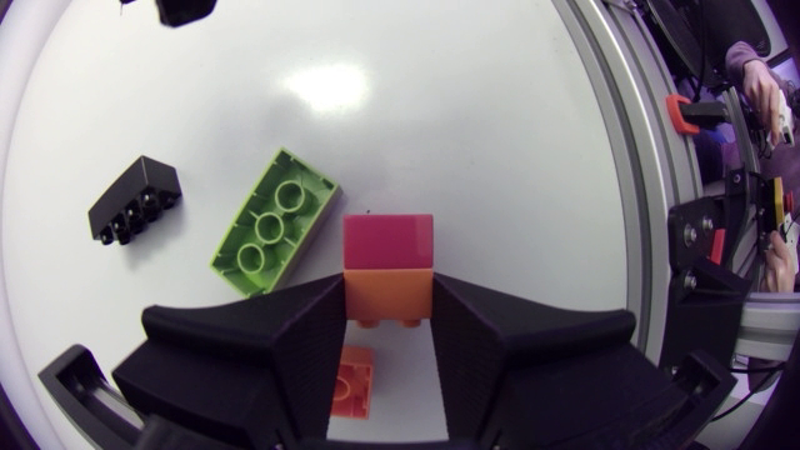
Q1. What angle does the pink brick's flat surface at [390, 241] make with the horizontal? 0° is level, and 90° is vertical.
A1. 4°

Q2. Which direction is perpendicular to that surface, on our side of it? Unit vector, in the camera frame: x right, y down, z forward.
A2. [0.02, -0.04, -1.00]

